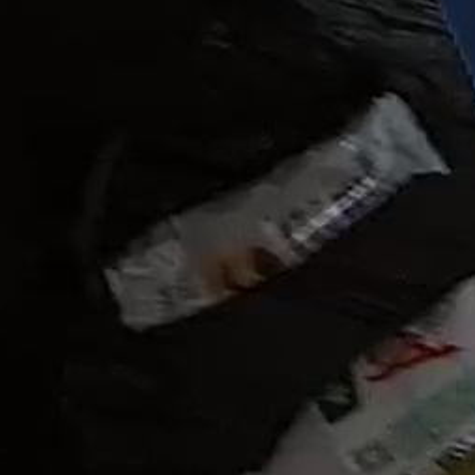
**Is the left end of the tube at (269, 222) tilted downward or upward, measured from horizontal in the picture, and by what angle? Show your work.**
Ends: left (110, 305); right (423, 128)
Result: Down by 29 degrees

